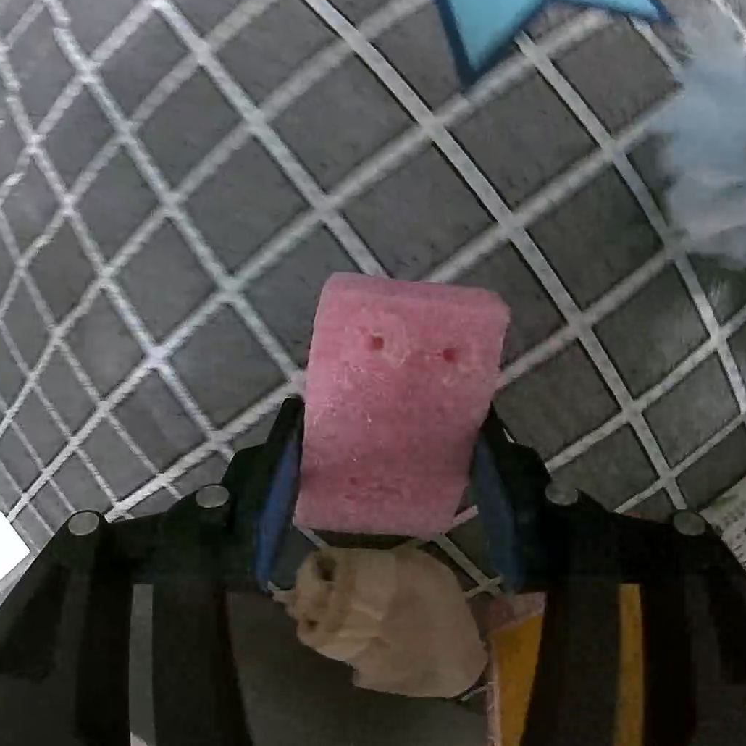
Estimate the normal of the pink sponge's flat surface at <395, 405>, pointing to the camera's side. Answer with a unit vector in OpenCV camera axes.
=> [0.02, 0.43, -0.90]
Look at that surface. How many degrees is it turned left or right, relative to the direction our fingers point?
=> 2° right
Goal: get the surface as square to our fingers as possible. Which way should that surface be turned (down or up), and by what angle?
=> 0°
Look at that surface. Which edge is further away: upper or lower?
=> lower
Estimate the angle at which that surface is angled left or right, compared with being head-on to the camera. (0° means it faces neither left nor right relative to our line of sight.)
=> 4° right
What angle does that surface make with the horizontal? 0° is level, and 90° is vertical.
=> 12°
